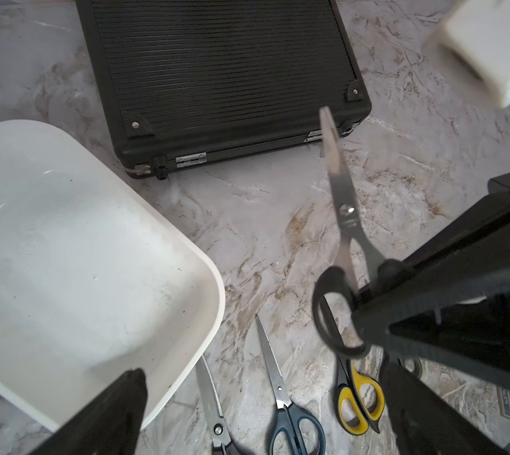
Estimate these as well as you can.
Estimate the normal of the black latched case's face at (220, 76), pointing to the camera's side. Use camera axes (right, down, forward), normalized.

x=0.23, y=-0.15, z=-0.96

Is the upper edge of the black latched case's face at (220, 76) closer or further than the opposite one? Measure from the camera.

further

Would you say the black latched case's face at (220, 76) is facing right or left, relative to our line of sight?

right

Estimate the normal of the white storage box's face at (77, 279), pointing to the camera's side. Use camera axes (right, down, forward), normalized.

x=0.23, y=-0.17, z=-0.96

